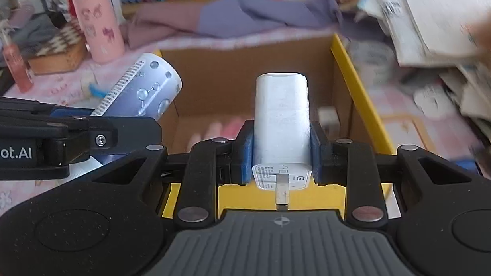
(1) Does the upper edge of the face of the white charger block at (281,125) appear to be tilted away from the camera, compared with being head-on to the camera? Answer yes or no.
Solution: yes
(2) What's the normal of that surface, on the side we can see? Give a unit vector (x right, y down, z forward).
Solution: x=-0.05, y=-0.47, z=-0.88
